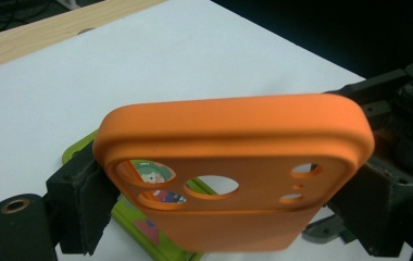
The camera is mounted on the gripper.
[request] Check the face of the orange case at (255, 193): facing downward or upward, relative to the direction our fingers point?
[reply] down
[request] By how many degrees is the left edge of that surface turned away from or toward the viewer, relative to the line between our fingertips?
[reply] away by 2°
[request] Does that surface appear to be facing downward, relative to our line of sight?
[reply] yes
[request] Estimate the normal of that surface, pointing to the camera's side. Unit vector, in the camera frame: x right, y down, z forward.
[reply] (-0.02, 0.77, -0.64)
